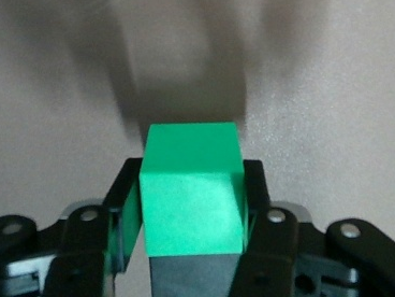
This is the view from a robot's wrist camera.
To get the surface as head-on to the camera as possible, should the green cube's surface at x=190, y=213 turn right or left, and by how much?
Turn it right by 3°.
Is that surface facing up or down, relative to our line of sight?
Down.
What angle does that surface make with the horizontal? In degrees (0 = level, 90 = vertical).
9°.
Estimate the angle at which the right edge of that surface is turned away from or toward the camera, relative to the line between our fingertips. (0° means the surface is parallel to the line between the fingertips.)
Away from the camera by 1°.
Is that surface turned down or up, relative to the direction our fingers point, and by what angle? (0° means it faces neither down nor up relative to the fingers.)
Down by 7°.
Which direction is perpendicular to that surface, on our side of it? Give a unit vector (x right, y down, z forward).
[-0.04, 0.43, -0.90]
